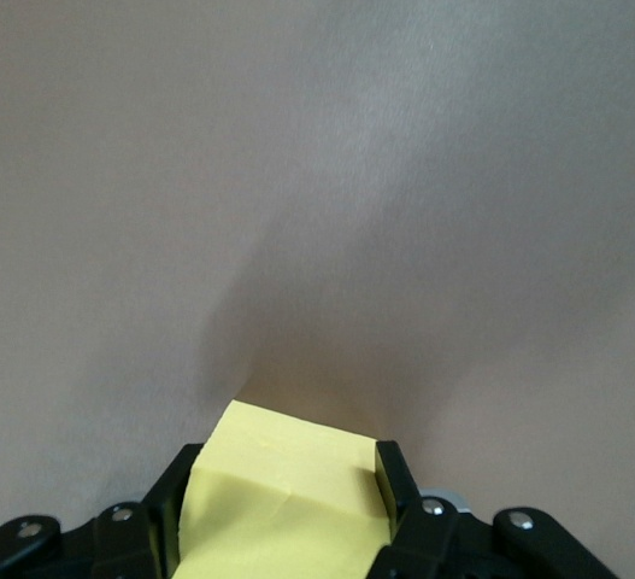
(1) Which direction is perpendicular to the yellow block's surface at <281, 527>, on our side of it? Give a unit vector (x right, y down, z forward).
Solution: [0.00, -0.15, -0.99]
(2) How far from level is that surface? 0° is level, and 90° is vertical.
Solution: 12 degrees
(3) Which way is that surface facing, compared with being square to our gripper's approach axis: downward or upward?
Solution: up
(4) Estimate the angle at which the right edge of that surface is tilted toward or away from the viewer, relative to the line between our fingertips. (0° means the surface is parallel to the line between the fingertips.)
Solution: 0 degrees
